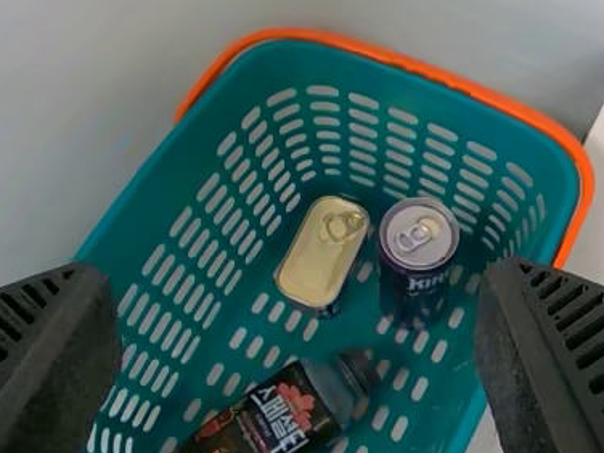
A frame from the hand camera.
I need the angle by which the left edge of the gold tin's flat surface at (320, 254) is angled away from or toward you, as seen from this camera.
Away by 6 degrees
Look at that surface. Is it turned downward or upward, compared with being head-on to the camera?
Up
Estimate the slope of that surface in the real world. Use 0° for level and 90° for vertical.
1 degree
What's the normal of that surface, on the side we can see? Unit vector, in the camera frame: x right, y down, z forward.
x=-0.12, y=-0.41, z=-0.91
